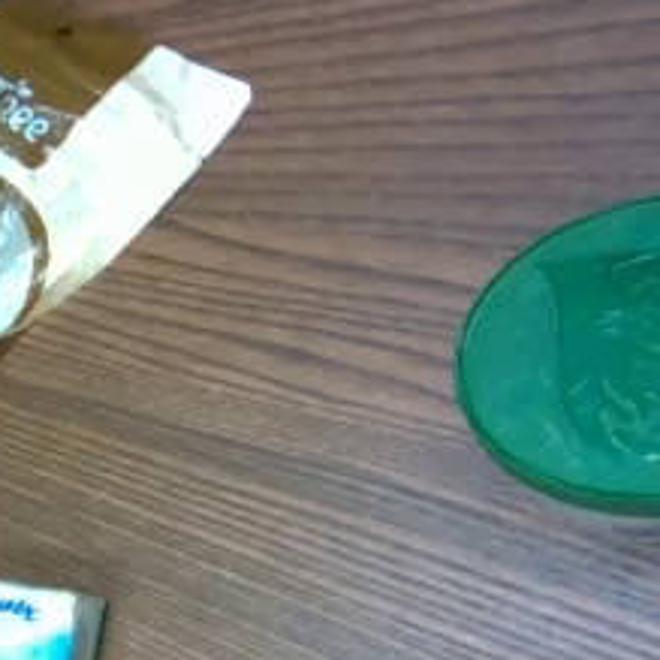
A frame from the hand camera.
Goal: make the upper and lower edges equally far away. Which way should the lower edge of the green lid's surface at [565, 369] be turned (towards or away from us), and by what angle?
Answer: turn it 13° away from us
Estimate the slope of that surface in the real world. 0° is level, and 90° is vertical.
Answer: 1°
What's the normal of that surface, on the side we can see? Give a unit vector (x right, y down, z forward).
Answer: x=-0.23, y=-0.26, z=-0.94
